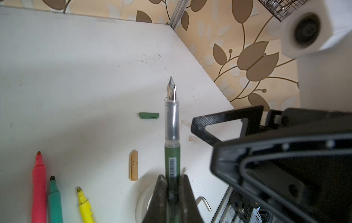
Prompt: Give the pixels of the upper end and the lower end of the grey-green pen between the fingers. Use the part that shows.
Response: (172, 77) and (172, 222)

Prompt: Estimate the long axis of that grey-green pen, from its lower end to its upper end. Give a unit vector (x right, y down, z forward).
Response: [0.00, -1.00, 0.05]

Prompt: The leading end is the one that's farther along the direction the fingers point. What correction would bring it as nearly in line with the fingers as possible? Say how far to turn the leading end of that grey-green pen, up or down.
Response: Turn it down by 60°

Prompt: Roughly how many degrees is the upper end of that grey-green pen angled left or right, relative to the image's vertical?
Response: 0°

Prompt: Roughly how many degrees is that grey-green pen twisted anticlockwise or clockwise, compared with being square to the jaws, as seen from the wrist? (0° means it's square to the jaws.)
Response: 0°

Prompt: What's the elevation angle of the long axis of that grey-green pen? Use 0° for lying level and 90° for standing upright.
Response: 27°

